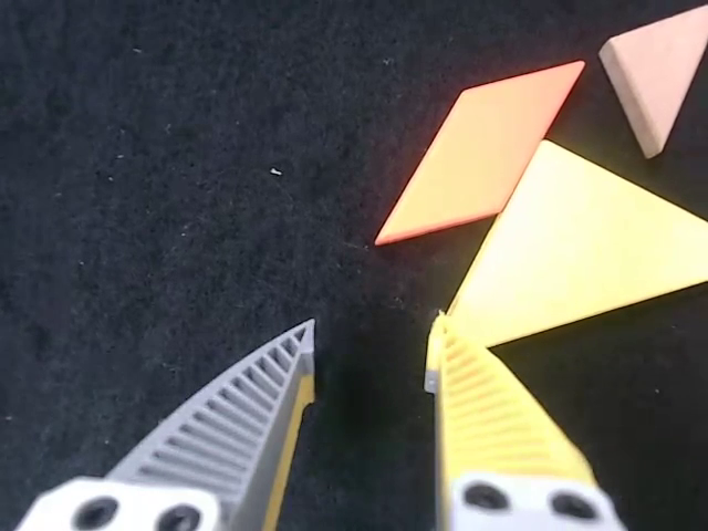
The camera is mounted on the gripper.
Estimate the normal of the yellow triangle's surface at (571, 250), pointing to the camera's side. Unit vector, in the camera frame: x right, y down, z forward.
[-0.01, -0.09, -1.00]
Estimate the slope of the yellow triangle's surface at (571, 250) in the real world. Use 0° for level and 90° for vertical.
1 degree
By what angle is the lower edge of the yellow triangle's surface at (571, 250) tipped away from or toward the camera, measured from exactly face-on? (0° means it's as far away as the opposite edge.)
7 degrees toward
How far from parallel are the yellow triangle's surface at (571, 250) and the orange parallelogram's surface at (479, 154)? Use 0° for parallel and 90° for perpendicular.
1 degree
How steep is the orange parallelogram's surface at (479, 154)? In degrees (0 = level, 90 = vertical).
1 degree
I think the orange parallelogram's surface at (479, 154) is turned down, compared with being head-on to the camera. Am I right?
nope
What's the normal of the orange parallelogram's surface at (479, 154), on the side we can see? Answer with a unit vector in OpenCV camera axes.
[0.00, -0.10, -0.99]
